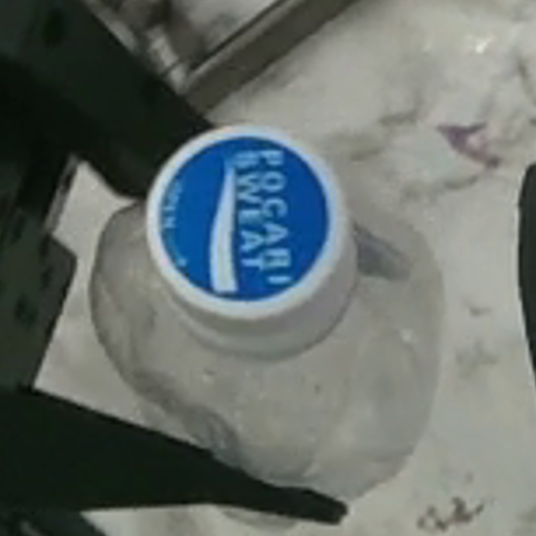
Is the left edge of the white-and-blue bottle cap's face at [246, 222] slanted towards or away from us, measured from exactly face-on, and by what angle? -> away from us by 6 degrees
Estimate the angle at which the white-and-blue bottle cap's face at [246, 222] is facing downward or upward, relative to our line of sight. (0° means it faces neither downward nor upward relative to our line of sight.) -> upward by 12 degrees
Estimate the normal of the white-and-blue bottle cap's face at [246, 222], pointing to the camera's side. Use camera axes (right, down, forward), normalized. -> (-0.09, -0.18, -0.98)
